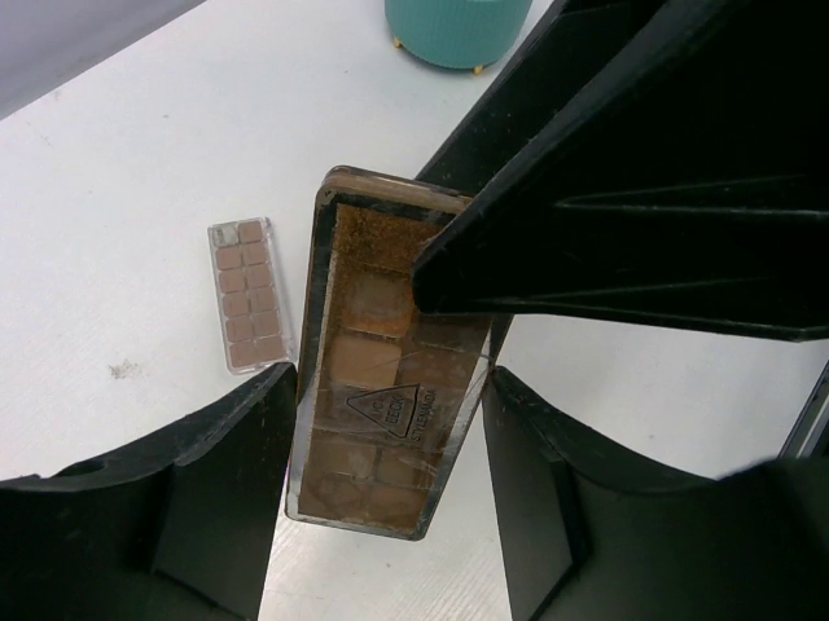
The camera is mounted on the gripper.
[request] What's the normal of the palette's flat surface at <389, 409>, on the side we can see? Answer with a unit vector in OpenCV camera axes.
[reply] x=-0.01, y=0.43, z=-0.90
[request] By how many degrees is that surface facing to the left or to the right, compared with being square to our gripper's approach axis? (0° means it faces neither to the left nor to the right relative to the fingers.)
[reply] Left by 1°
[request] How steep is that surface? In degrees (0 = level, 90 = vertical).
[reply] 48°
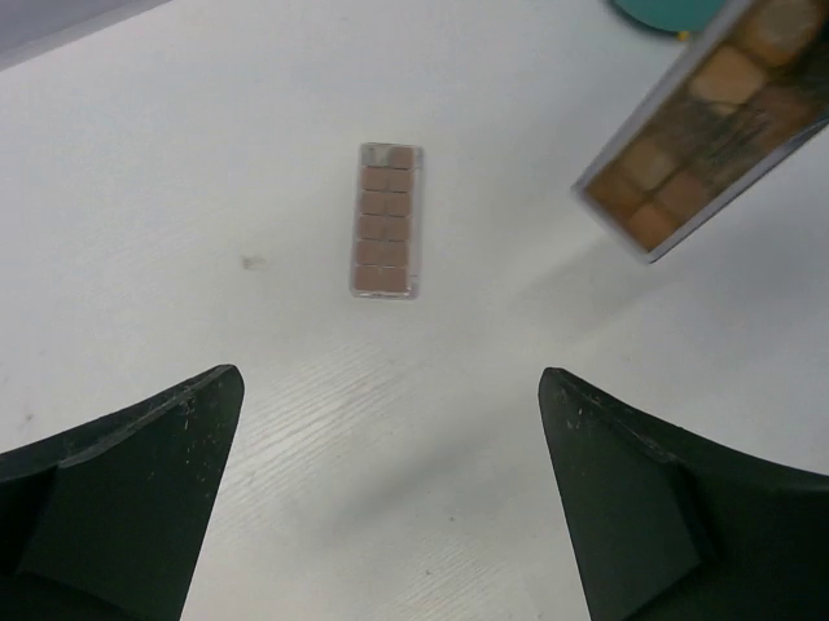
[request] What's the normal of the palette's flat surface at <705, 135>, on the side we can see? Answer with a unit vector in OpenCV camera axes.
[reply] x=-0.75, y=0.43, z=-0.50
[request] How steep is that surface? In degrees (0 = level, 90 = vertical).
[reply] 71°
